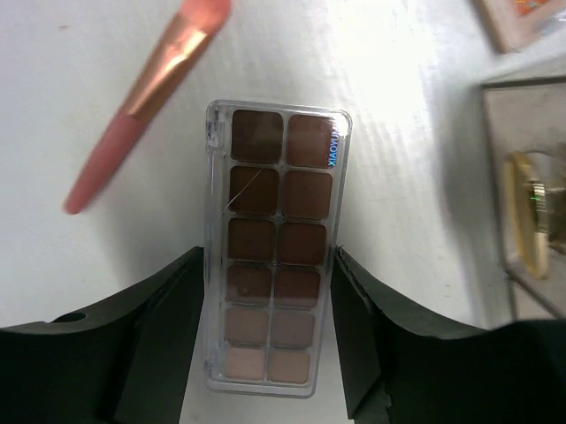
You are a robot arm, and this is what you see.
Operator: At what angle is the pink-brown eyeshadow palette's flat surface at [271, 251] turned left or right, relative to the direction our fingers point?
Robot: 1 deg left.
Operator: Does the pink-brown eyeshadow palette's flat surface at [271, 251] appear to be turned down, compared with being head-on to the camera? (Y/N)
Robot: Y
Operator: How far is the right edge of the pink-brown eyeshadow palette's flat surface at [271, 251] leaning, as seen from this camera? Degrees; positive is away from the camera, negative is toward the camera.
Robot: -3
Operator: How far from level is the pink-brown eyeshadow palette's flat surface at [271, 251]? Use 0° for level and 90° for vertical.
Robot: 3 deg.
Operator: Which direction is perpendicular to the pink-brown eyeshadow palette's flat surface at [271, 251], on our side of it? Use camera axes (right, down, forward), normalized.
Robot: x=-0.02, y=0.27, z=-0.96
